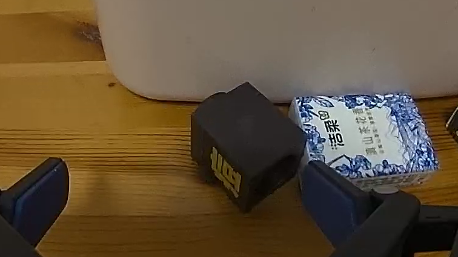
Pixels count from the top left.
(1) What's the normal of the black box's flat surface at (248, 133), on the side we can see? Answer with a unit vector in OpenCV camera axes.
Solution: [0.04, -0.58, -0.81]
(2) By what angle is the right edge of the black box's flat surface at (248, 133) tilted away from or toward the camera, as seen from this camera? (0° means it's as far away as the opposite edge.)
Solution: away by 5°
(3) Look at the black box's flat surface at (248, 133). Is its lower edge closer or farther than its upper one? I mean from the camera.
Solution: closer
